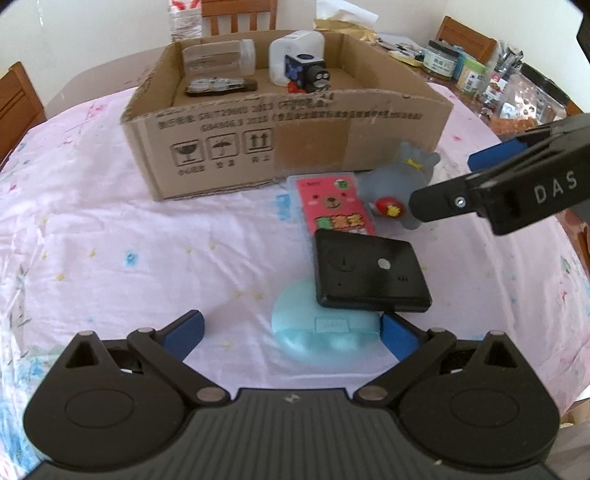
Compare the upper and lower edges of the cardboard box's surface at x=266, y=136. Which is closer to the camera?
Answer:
The upper edge.
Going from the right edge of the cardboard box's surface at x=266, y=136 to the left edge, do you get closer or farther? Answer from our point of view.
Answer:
Closer.
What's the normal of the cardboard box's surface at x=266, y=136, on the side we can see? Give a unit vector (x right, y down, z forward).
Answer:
(0.25, 0.80, -0.54)
